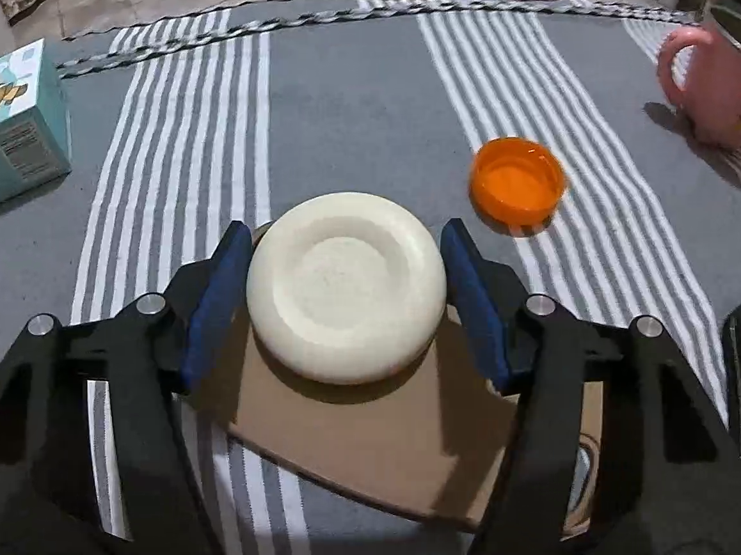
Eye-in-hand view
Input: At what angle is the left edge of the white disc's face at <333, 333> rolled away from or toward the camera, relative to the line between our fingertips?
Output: 7 degrees away.
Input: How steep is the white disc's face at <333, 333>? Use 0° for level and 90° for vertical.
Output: 9 degrees.
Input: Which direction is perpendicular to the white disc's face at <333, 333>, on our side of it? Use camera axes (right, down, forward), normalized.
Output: [-0.04, -0.24, -0.97]
